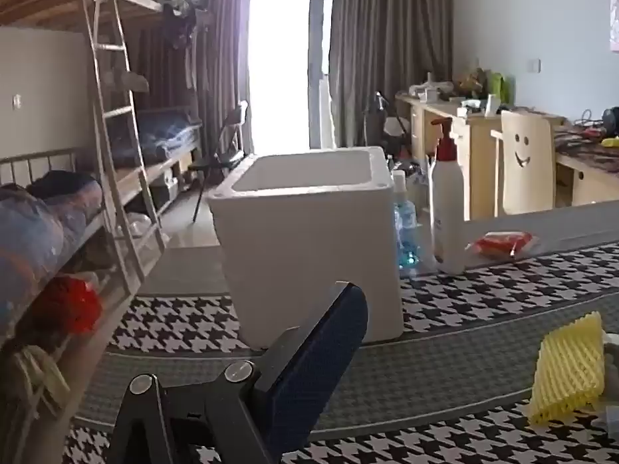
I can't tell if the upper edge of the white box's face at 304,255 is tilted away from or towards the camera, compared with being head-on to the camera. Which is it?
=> towards the camera
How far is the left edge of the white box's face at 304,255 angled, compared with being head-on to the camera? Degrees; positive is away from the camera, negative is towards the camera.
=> 6
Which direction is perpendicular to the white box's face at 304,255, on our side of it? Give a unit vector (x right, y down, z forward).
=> [-0.09, 0.40, -0.91]
